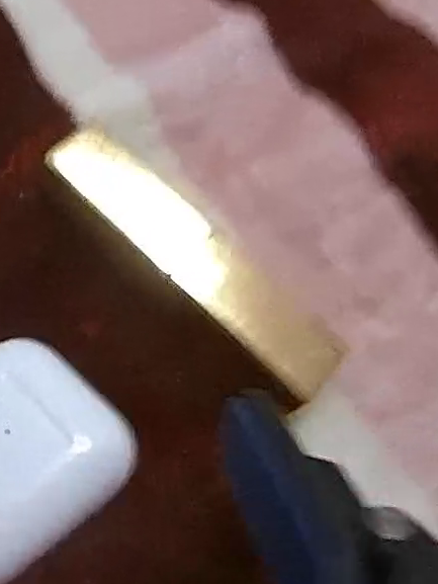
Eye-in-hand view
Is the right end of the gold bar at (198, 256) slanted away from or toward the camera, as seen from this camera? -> Toward the camera
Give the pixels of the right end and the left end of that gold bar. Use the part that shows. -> (327, 382) and (65, 134)
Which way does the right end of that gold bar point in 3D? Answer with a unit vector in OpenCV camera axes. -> [0.72, 0.69, -0.08]
